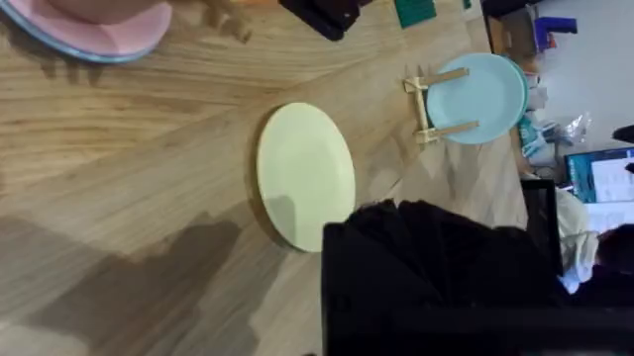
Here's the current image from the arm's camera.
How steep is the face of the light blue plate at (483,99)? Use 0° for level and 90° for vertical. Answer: 81 degrees
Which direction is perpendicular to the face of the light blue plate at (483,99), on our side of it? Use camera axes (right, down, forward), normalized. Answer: (-0.47, 0.15, -0.87)
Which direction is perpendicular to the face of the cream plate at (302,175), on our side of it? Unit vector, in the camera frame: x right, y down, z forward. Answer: (0.78, -0.11, -0.61)
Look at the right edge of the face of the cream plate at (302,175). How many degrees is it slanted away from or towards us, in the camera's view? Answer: 50 degrees away
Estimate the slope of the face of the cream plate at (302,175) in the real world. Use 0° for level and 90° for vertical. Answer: 2 degrees
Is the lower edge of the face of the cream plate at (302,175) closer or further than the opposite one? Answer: closer
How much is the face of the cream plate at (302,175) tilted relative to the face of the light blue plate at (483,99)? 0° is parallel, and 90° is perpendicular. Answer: 81 degrees
